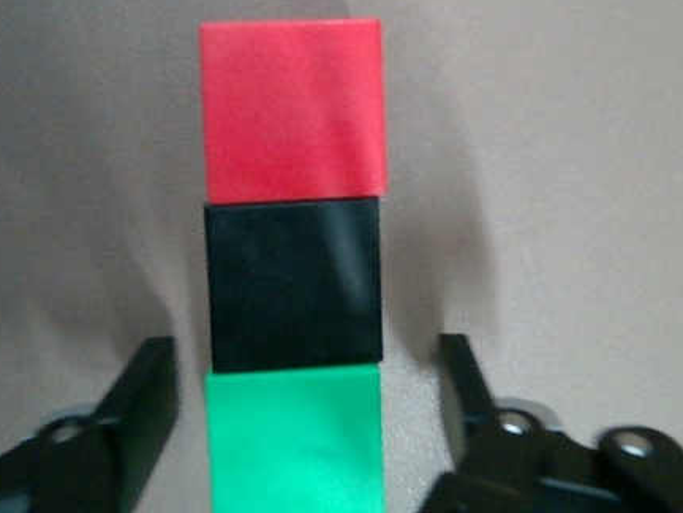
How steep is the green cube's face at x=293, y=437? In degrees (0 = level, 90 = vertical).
1 degree
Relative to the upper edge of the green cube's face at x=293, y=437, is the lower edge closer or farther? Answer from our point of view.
farther
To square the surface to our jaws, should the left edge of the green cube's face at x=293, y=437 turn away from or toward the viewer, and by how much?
turn it 4 degrees away from the viewer
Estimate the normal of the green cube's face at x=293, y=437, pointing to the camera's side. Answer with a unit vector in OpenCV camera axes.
(0.08, 0.24, -0.97)
